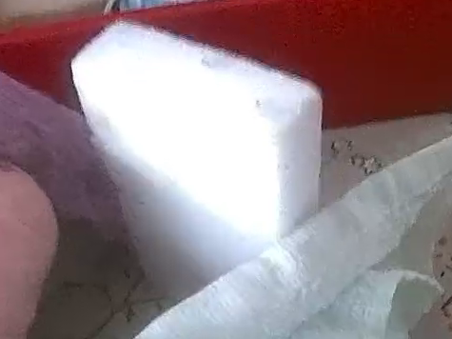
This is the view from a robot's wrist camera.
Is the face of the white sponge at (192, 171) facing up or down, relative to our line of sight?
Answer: Down
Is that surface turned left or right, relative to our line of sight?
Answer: Left
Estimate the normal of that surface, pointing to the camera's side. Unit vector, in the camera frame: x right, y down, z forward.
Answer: (-0.52, 0.59, -0.61)
